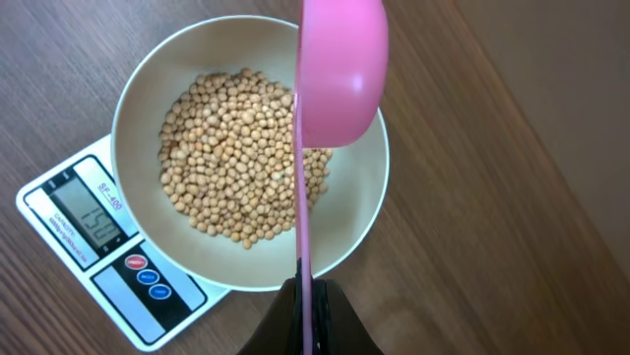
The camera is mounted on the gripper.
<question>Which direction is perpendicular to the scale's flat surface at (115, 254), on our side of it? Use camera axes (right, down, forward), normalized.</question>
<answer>[0.23, -0.03, -0.97]</answer>
